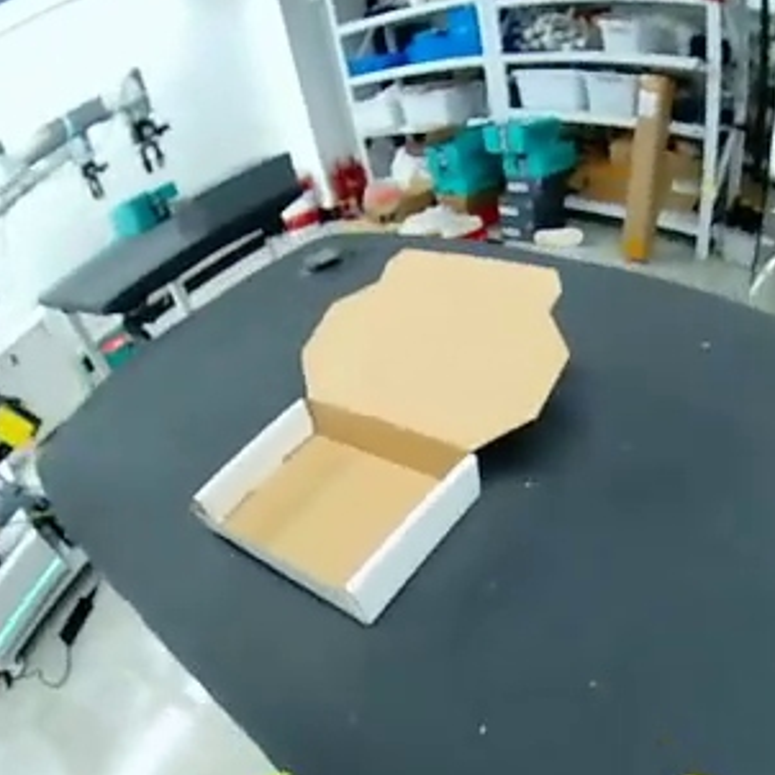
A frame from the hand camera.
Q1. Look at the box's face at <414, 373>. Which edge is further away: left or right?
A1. Left

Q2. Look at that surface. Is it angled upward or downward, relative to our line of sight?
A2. Up

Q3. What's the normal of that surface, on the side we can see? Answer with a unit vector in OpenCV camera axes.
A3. (-0.48, -0.48, -0.74)

